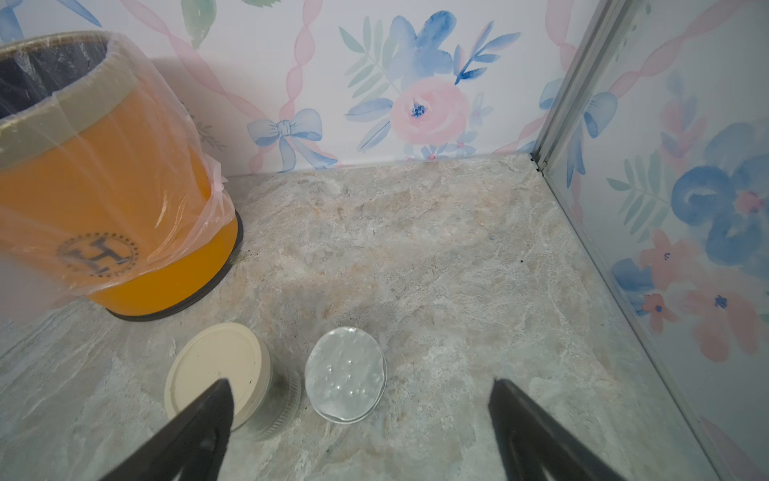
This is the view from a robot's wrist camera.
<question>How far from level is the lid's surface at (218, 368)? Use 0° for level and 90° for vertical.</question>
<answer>3 degrees</answer>
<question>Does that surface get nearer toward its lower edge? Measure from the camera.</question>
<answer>yes</answer>
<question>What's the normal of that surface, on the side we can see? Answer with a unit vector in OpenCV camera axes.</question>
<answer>(-0.03, -0.56, -0.83)</answer>
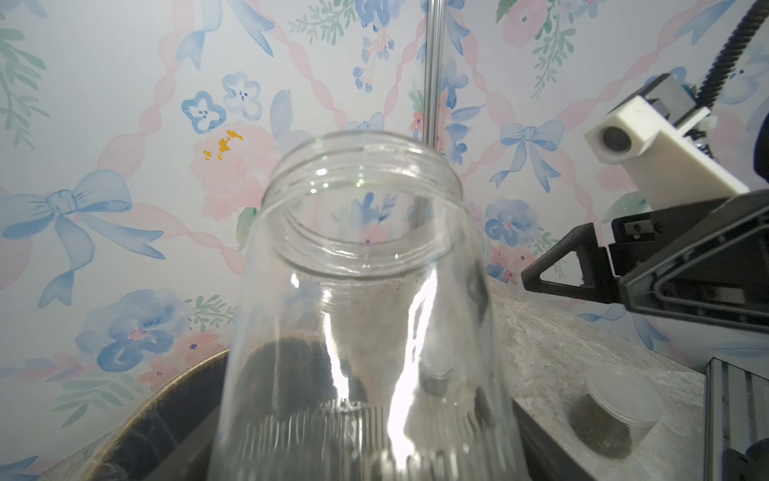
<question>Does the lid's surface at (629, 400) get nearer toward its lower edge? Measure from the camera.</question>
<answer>yes</answer>
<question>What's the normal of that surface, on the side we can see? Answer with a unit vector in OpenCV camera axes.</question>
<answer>(-0.14, -0.90, -0.42)</answer>
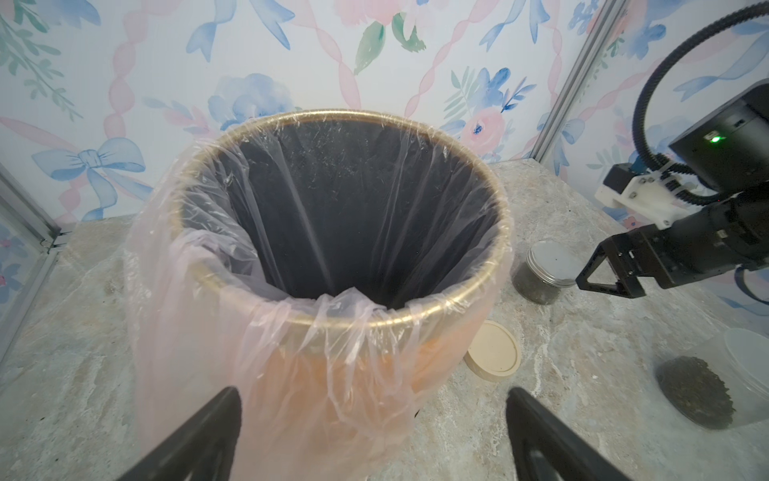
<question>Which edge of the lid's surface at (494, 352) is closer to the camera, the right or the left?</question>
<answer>left</answer>
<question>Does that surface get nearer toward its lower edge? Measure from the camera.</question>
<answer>yes</answer>
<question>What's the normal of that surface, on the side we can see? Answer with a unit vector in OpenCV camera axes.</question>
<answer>(0.12, -0.75, -0.65)</answer>
